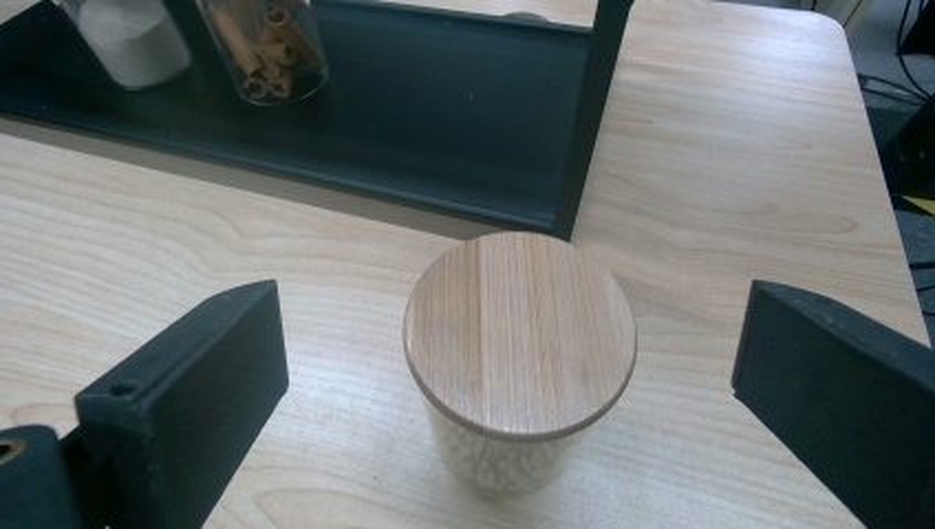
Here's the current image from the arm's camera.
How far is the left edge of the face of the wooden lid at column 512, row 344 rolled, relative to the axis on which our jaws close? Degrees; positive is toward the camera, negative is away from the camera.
-2
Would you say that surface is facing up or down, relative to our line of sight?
up
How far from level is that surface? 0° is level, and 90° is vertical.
0 degrees
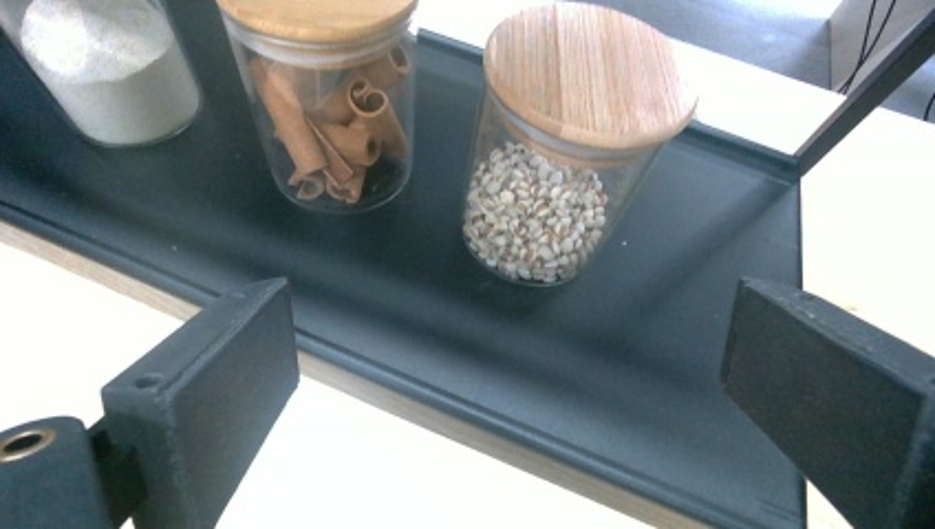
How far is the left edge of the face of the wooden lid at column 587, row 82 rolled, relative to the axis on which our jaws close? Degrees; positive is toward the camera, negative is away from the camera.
6
